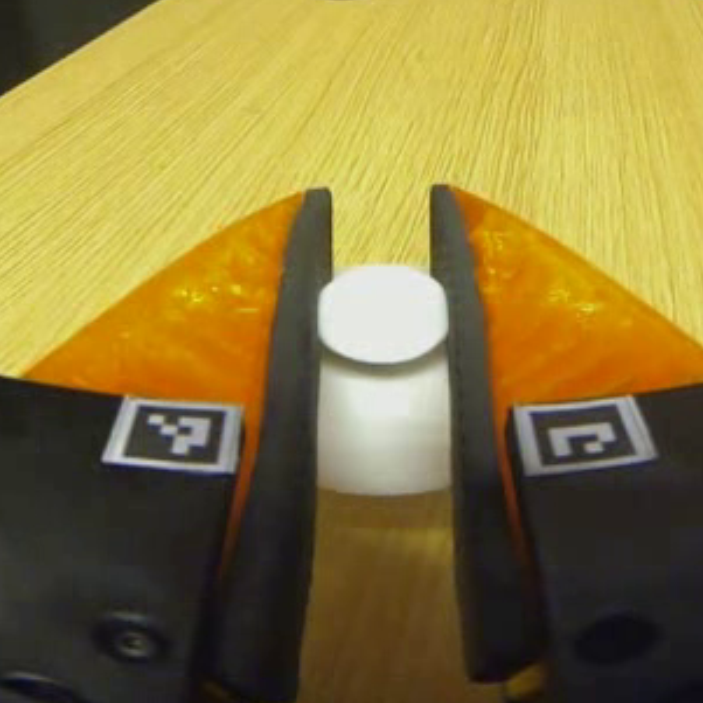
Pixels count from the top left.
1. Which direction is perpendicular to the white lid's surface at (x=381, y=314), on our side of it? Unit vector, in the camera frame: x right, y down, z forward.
[-0.04, -0.58, -0.81]
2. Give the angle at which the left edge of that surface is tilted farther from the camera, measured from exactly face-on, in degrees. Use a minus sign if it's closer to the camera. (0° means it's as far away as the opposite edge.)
2
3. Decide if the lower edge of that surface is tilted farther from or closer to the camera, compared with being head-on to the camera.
Closer
